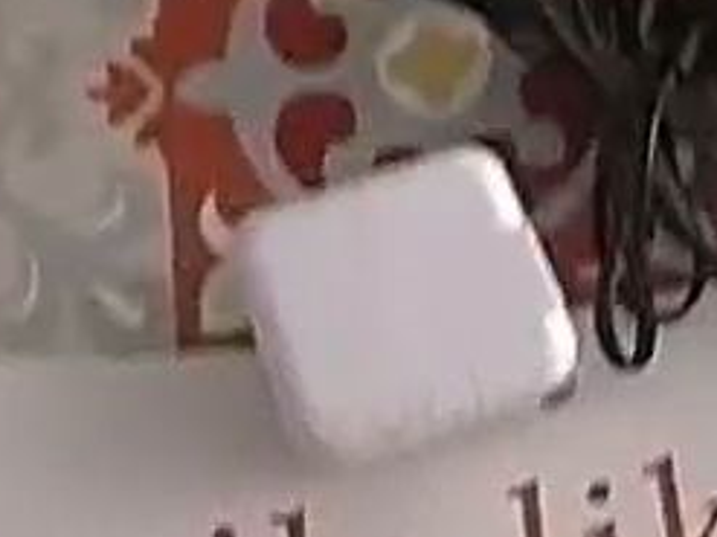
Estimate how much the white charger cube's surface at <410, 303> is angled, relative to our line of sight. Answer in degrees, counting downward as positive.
-11
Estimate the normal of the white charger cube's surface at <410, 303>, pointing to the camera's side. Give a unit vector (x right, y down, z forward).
[0.01, -0.22, -0.98]
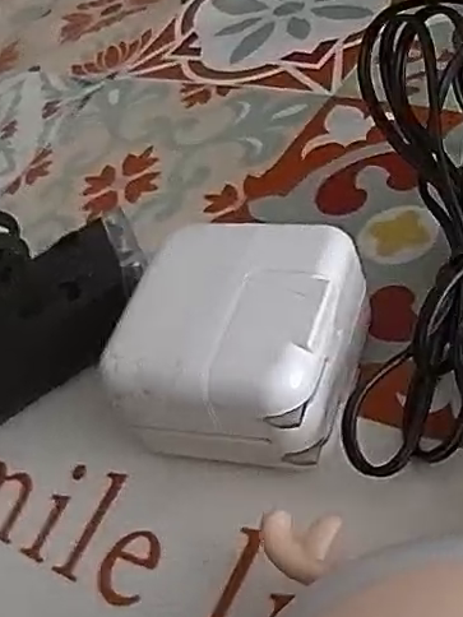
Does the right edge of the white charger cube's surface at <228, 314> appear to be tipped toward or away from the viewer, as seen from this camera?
Toward.
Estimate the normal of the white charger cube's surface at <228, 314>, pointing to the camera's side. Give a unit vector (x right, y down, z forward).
[-0.29, -0.63, -0.72]
